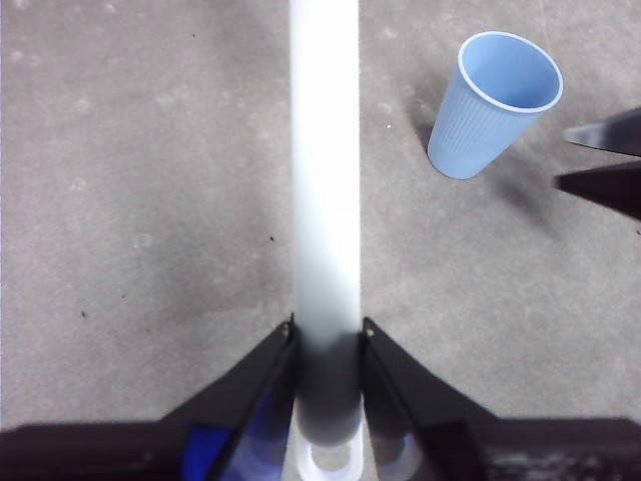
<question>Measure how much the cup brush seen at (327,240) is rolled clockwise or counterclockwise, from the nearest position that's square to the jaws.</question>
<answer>0°</answer>
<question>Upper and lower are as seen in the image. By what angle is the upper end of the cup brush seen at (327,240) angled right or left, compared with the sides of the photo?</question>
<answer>0°</answer>
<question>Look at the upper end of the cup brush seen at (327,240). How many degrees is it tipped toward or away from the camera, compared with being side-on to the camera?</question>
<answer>3° toward the camera</answer>
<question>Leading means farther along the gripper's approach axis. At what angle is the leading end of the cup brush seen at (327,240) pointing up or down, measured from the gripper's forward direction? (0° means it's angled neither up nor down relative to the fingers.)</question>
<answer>72° up</answer>
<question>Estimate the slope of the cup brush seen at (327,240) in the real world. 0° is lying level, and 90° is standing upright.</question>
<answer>30°</answer>
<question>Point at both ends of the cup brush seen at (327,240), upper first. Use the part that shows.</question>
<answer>(326,0) and (329,480)</answer>
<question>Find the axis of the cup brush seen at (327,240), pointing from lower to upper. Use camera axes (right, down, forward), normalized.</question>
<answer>[-0.01, -1.00, -0.04]</answer>
